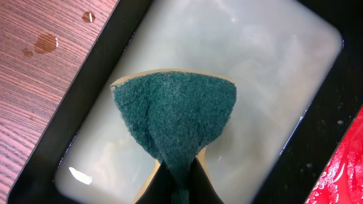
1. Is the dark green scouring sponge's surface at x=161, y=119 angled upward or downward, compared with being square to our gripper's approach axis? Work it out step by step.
Normal (right, down, forward): [0.01, 0.02, -1.00]
Fingers: [0.00, -0.44, 0.90]
Result: up
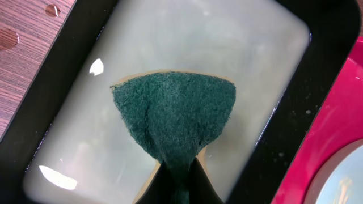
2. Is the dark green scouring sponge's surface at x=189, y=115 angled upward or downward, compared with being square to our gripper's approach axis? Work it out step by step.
Normal (right, down, forward): [0.13, 0.03, -0.99]
Fingers: [0.00, -0.44, 0.90]
Result: up
